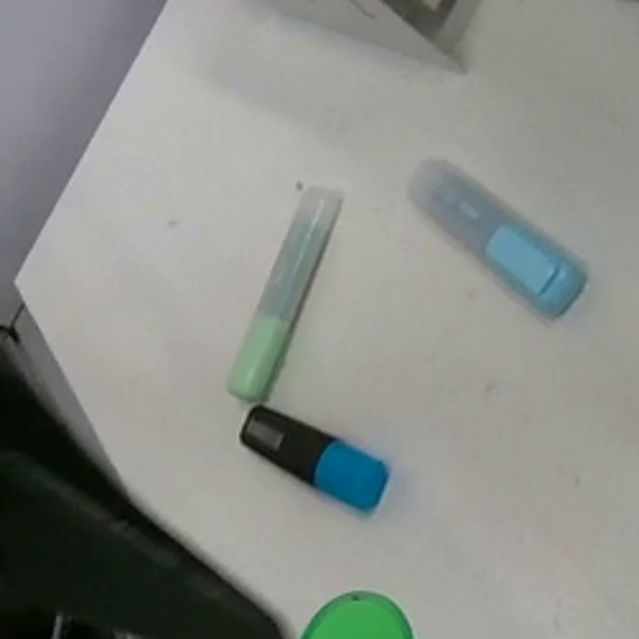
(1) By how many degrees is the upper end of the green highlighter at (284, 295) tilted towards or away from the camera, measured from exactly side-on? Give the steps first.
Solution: Ends: upper (327, 187); lower (242, 399)
Axis, lower to upper (right, down, forward): x=0.38, y=-0.91, z=0.16
Result: away from the camera by 10°
